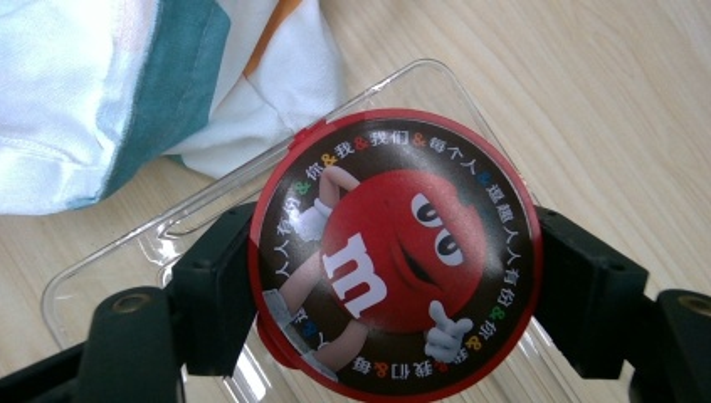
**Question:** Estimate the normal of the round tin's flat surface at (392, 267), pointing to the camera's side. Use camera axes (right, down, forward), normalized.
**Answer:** (0.02, 0.04, -1.00)

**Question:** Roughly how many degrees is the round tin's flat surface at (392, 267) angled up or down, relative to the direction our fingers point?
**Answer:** 16 degrees up.

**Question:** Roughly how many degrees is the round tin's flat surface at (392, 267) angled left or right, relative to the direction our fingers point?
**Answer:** 1 degree right.

